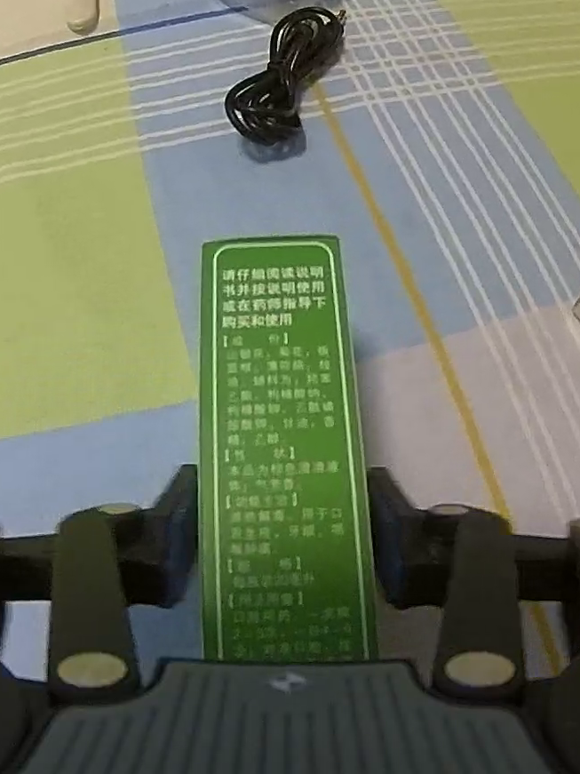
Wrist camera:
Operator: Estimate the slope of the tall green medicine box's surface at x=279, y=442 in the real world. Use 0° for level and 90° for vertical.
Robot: 2°
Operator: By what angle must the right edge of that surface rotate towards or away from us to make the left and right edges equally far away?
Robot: 0°
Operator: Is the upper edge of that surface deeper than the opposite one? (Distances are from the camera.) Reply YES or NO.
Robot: YES
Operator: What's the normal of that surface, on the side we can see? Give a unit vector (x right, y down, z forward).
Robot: [0.02, -0.39, -0.92]
